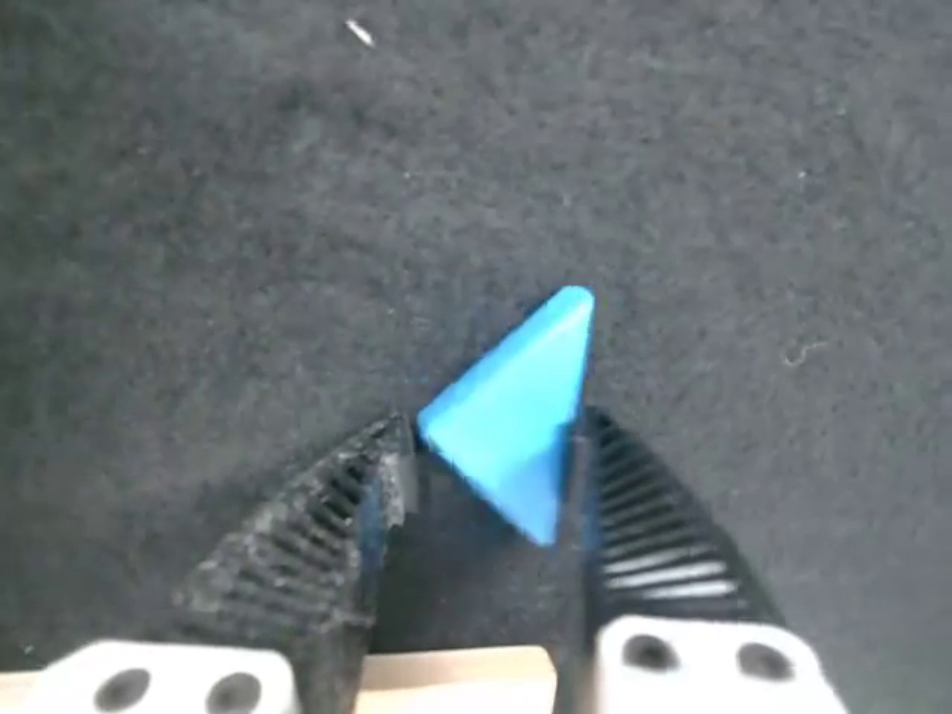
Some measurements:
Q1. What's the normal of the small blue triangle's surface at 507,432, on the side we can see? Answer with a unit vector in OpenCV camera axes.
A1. (0.17, 0.37, -0.92)

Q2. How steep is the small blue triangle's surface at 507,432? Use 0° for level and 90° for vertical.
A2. 5 degrees

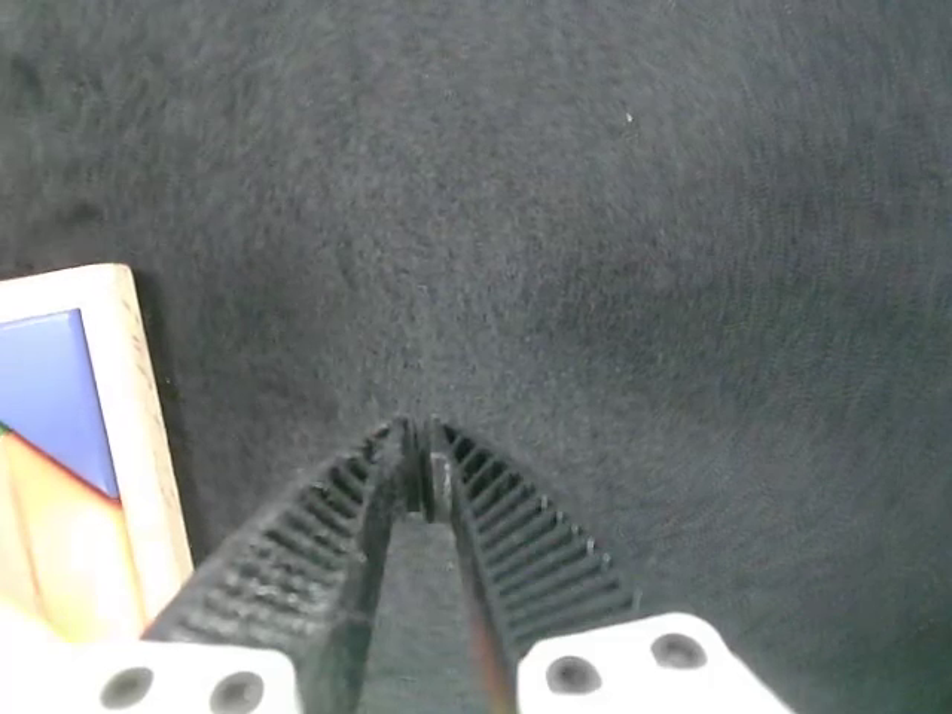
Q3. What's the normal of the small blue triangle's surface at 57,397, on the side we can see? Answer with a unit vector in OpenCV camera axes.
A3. (-0.03, 0.06, -1.00)

